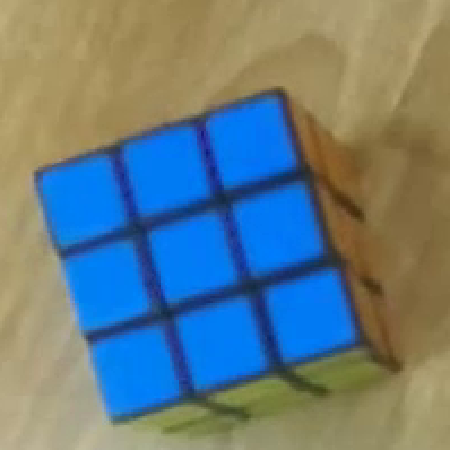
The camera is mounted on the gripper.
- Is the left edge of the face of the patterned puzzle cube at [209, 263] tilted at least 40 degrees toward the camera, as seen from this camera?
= no
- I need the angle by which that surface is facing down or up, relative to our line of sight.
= up by 8 degrees
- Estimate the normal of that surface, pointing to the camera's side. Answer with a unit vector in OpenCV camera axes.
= [-0.26, -0.15, -0.95]
